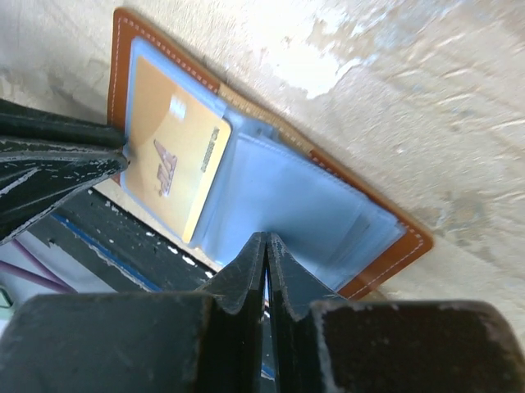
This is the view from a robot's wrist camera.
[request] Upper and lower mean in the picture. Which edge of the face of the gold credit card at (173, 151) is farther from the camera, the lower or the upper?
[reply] The lower edge
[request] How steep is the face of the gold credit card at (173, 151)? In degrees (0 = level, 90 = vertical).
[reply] 4°
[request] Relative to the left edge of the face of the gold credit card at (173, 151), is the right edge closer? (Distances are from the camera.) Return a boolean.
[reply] True
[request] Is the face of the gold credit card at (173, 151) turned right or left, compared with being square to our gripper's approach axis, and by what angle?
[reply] 33° left
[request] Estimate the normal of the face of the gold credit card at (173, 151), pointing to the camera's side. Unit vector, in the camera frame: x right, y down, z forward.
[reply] [-0.54, 0.43, -0.73]
